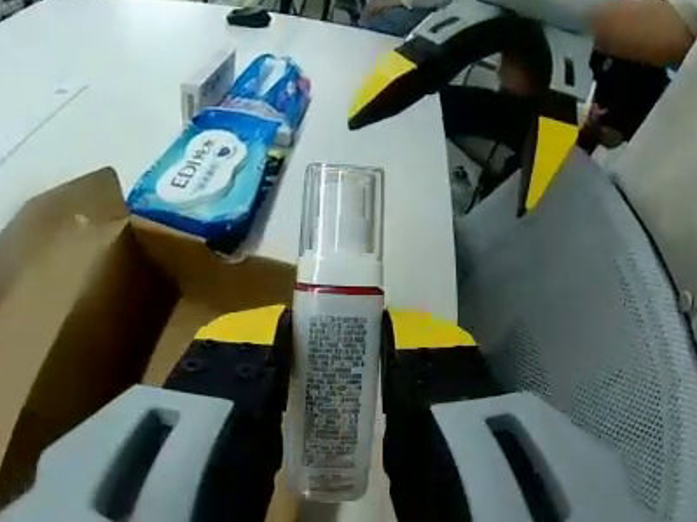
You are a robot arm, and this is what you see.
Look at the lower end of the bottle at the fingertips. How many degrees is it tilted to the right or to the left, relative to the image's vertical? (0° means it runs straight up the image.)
Left by 3°
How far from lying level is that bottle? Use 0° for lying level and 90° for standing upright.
32°
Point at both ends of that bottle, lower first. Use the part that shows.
column 328, row 501 and column 345, row 165
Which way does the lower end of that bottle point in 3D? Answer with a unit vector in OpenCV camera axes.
(-0.04, 1.00, -0.05)
